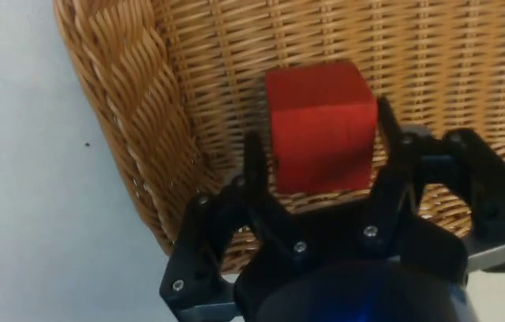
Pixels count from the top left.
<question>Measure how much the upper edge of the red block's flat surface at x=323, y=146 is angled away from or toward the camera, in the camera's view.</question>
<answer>toward by 30 degrees</answer>
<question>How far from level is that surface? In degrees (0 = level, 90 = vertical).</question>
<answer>2 degrees</answer>
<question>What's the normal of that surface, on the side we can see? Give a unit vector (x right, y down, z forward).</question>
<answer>(0.03, 0.51, -0.86)</answer>
